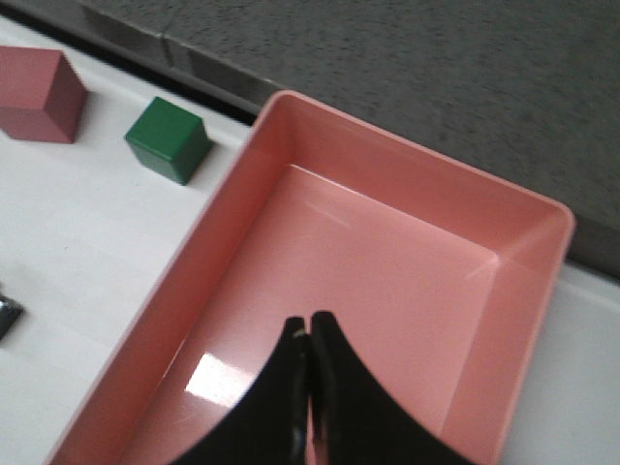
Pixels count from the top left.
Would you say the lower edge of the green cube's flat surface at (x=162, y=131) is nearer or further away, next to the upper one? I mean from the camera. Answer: Nearer
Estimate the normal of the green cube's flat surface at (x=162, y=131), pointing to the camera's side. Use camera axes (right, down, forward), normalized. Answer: [0.01, -0.30, -0.95]
